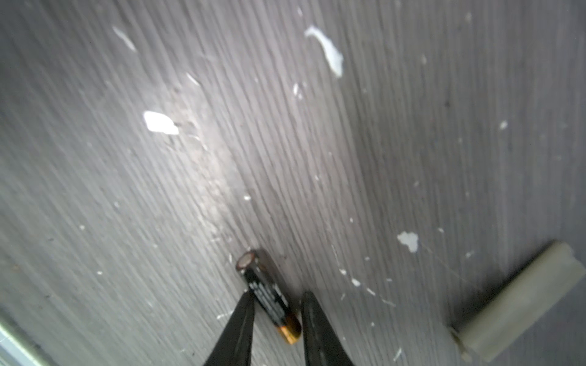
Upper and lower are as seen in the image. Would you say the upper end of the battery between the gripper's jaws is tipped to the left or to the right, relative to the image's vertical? Left.
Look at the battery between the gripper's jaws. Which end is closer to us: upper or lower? Upper.
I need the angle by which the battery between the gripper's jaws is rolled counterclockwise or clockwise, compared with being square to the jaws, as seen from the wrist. 30 degrees CCW.
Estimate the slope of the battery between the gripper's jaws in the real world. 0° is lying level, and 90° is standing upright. 4 degrees.
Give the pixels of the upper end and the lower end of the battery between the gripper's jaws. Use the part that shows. (242, 255) and (297, 340)
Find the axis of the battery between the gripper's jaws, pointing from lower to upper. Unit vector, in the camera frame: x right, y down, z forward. [-0.48, -0.85, -0.23]
